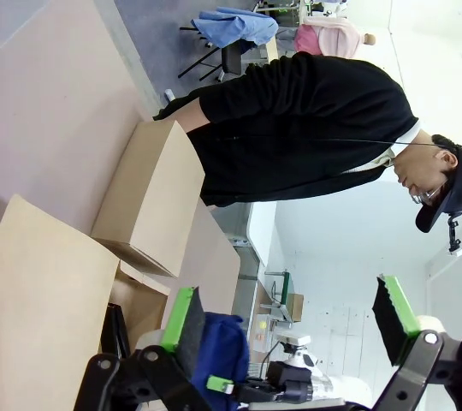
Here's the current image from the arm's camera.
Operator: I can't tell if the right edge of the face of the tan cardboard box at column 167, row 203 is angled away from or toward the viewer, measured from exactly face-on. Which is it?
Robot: away
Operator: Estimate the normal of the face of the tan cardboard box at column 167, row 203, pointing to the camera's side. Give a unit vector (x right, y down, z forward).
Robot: x=0.94, y=0.06, z=-0.34
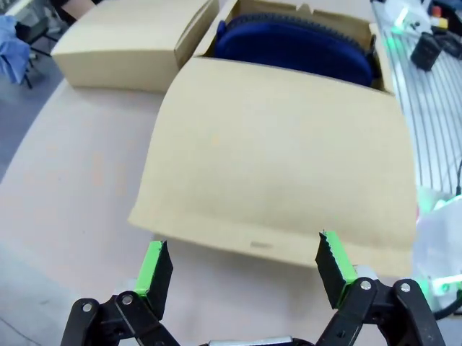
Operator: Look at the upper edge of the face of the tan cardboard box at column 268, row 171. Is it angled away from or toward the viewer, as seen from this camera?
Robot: away
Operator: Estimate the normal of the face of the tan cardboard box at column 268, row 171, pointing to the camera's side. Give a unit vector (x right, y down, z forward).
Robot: x=-0.11, y=-0.45, z=-0.89
